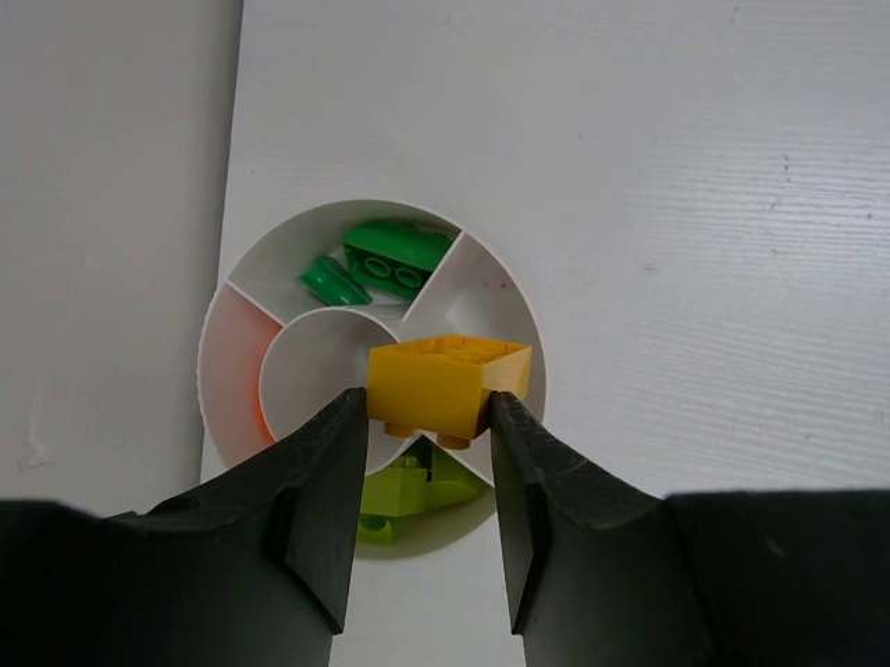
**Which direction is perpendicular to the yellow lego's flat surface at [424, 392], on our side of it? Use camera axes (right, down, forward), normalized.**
x=-0.25, y=0.05, z=-0.97

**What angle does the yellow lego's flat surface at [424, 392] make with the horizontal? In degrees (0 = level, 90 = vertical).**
2°

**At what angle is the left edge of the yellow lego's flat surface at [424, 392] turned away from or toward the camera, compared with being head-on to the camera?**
Away by 17°

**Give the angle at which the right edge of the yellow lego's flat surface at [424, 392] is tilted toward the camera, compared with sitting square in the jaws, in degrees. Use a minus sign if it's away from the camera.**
14

